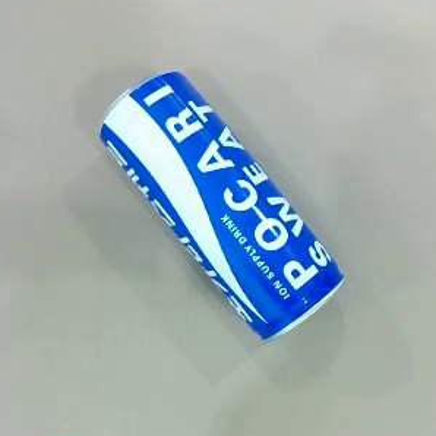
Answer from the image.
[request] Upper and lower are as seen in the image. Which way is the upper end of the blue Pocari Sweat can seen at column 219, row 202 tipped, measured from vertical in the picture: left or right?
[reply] Left
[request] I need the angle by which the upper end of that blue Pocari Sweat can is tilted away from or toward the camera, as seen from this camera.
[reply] 8 deg away from the camera
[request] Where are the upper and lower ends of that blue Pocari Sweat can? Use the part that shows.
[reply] column 129, row 89 and column 307, row 316
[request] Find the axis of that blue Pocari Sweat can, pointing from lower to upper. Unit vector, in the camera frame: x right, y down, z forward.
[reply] (-0.61, -0.79, 0.10)
